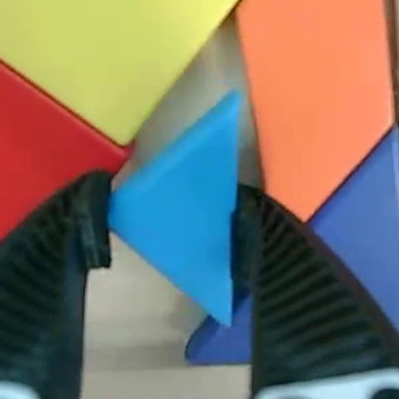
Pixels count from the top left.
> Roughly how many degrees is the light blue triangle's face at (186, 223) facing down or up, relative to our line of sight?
down by 29 deg
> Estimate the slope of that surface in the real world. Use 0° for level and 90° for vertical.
8 deg
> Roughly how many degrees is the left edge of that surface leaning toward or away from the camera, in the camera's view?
toward by 2 deg
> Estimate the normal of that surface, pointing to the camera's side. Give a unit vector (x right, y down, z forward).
(0.04, 0.45, -0.89)
